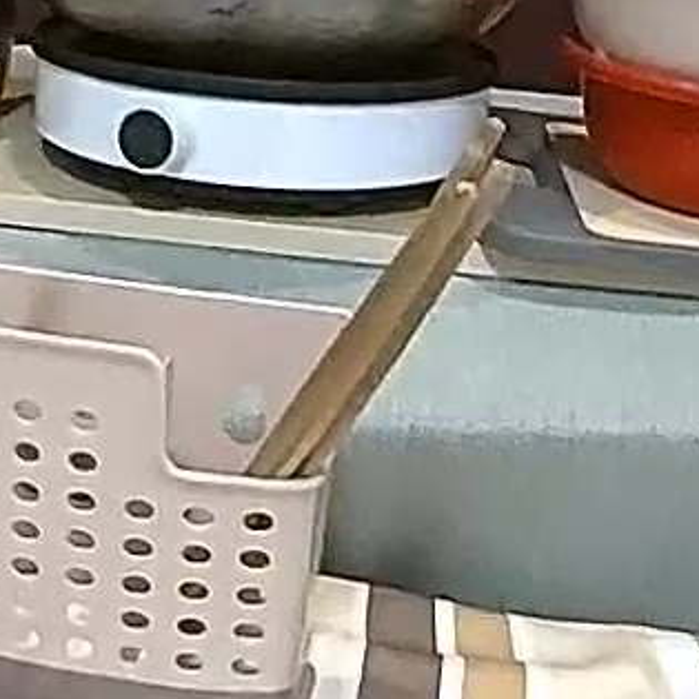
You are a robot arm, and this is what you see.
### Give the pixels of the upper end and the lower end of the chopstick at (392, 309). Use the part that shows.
(515, 131) and (266, 486)

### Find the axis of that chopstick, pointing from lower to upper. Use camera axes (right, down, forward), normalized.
[0.43, -0.62, -0.66]

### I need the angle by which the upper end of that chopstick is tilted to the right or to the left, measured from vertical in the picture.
right by 35 deg

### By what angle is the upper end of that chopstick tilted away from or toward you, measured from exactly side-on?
toward by 40 deg

